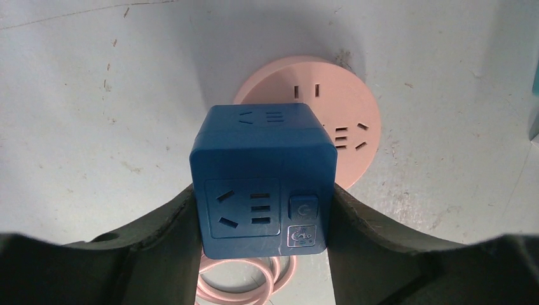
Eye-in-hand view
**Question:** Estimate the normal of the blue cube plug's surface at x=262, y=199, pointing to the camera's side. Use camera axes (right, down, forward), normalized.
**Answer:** [0.07, 0.39, -0.92]

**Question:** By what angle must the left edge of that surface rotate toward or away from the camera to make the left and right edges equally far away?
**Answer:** Turn it away from the camera by 4 deg

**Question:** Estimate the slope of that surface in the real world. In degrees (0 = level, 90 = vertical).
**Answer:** 3 deg

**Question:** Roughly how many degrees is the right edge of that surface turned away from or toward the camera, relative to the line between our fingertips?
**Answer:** Away by 4 deg

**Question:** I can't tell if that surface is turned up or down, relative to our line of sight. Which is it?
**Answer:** Down

